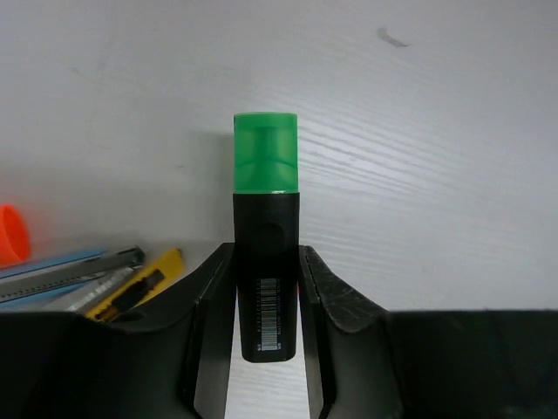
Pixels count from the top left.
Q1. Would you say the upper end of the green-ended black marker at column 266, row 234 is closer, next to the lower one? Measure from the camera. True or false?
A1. True

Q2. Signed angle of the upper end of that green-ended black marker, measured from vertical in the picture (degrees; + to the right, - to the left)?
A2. -1

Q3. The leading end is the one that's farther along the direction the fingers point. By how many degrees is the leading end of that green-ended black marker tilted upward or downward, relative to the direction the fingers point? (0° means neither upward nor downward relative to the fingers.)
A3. Up by 47 degrees

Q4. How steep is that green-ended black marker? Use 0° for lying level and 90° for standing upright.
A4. 3 degrees

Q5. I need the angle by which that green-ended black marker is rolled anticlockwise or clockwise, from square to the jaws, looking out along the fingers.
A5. 0 degrees

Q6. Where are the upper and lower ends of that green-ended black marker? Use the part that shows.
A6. column 264, row 113 and column 268, row 361

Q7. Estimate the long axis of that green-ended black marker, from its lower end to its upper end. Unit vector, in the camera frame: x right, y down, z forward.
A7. [-0.01, -0.99, -0.12]

